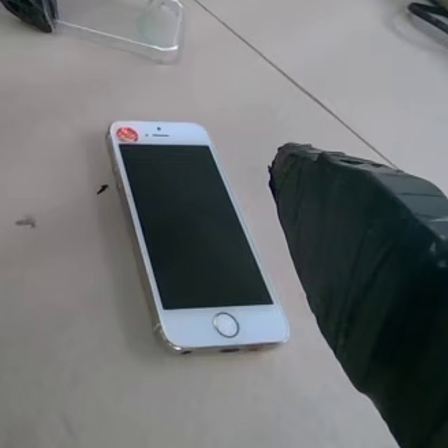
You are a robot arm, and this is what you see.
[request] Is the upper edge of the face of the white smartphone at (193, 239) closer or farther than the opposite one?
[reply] farther
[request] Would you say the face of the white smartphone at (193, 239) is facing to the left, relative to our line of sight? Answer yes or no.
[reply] no
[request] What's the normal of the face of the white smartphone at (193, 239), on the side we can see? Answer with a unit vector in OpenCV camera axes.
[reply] [0.40, -0.54, -0.74]
